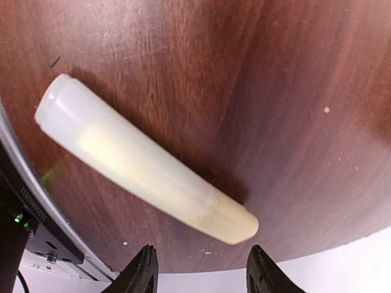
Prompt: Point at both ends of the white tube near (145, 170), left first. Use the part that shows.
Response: (44, 92) and (253, 236)

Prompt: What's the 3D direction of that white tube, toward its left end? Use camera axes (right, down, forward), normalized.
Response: (-0.68, -0.57, -0.47)

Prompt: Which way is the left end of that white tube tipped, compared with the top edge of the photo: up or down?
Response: up

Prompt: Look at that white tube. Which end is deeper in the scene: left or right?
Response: right

